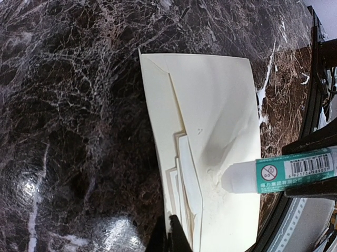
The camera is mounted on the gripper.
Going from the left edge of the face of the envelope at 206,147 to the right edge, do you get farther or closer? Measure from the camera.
Farther

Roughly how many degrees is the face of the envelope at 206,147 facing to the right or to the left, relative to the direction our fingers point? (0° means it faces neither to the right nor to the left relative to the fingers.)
Right by 29°

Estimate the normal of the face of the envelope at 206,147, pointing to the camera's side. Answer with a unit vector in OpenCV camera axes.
[0.46, -0.03, -0.89]

